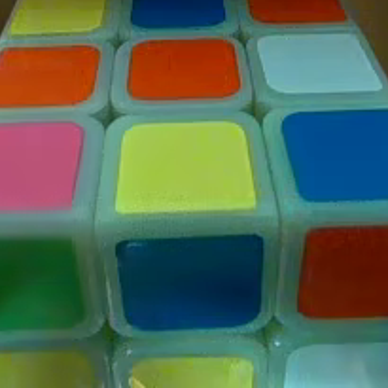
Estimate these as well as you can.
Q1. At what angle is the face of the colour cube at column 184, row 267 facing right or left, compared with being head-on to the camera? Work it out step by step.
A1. Normal (right, down, forward): x=0.03, y=0.66, z=-0.75
Result: right by 1 deg

